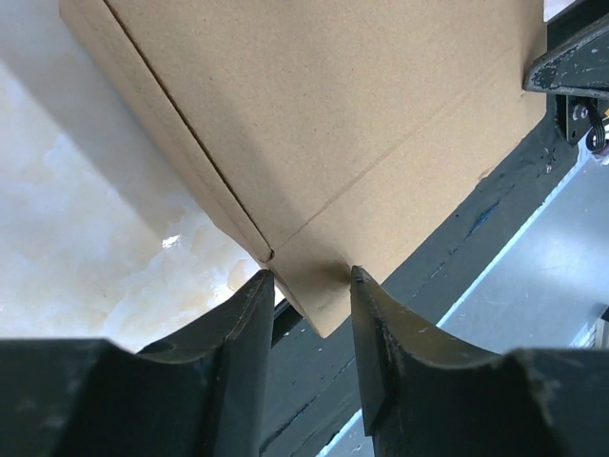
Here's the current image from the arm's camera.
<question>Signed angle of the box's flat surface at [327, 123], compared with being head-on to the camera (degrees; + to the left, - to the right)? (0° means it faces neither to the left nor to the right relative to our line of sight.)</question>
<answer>-36</answer>
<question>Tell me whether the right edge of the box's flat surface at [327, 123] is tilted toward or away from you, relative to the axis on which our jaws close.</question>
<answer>away from me</answer>
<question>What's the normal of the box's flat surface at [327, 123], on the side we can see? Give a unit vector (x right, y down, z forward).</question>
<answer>[0.54, 0.29, -0.79]</answer>
